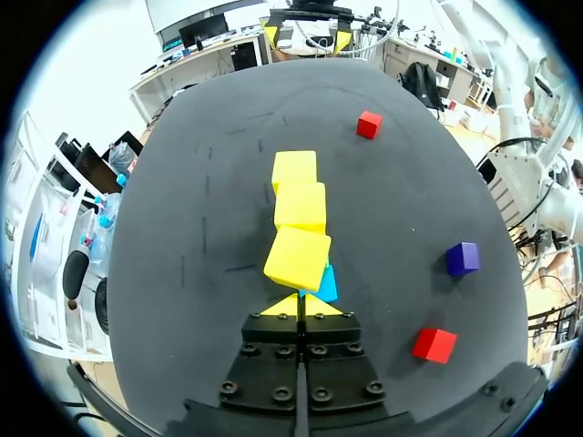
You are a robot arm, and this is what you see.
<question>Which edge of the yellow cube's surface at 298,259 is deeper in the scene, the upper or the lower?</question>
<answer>the upper edge</answer>
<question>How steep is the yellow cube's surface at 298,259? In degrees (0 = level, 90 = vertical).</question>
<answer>4°</answer>
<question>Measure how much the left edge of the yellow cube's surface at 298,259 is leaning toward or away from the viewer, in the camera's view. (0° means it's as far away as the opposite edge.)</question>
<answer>away from the viewer by 1°</answer>
